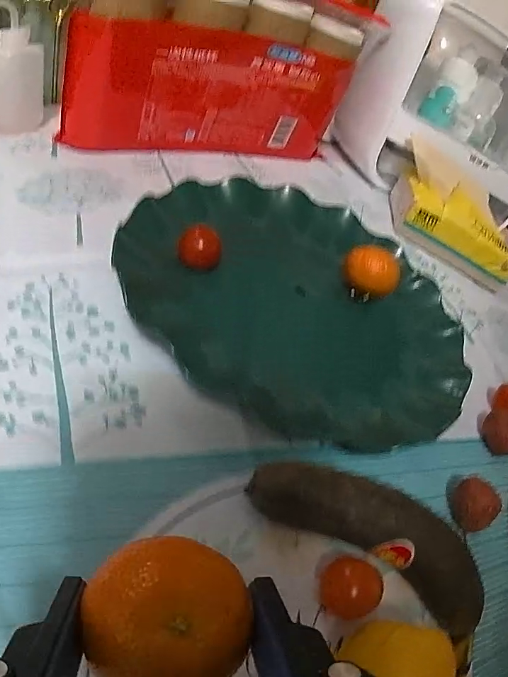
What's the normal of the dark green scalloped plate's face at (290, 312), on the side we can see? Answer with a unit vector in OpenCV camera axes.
x=0.31, y=-0.64, z=-0.71
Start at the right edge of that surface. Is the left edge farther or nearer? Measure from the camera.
nearer
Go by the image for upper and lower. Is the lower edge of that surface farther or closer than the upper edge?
closer
